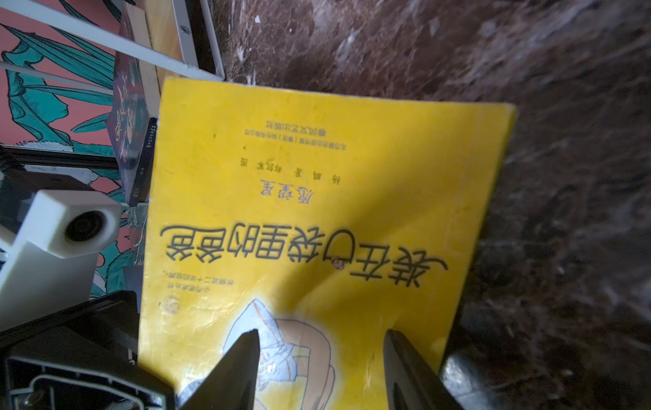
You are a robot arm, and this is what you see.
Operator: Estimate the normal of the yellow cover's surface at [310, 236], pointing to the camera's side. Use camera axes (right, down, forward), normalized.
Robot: (-0.10, 0.09, -0.99)
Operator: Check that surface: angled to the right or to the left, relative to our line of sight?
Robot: to the left
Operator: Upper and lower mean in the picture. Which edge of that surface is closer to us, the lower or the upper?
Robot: the upper edge
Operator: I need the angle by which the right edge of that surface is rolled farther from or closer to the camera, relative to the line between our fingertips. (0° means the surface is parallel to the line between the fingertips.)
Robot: 8° closer to the camera
